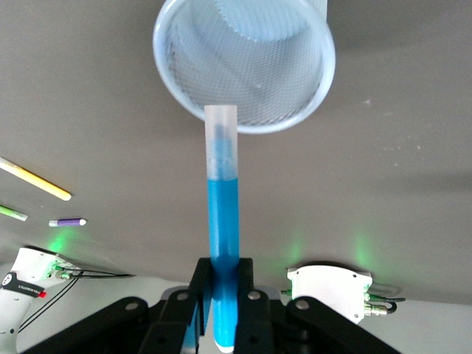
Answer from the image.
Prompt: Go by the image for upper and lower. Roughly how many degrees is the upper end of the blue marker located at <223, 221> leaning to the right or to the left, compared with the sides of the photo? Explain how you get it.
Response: Ends: upper <221, 105>; lower <226, 352>
Result: 1° left

